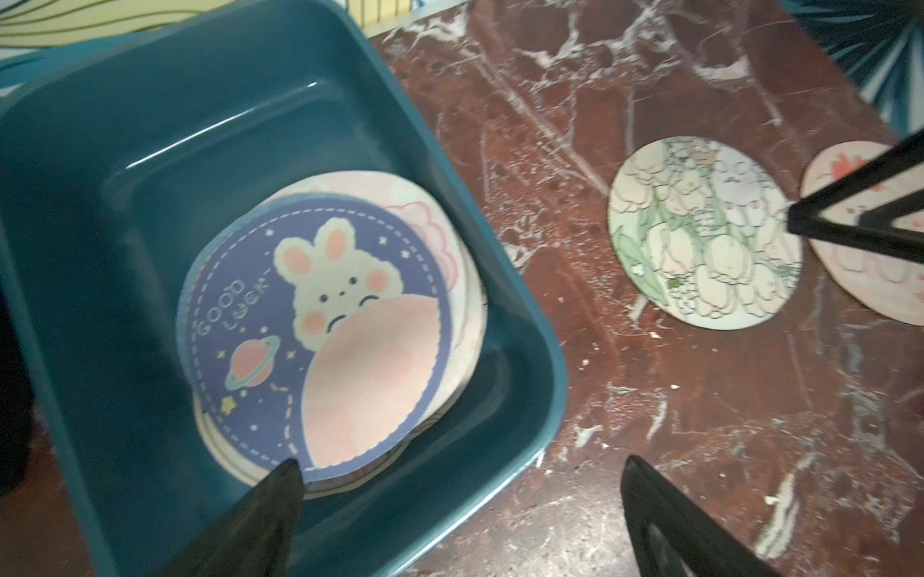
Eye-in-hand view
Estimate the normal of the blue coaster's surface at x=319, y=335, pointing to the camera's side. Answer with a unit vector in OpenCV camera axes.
(0.06, -0.19, -0.98)

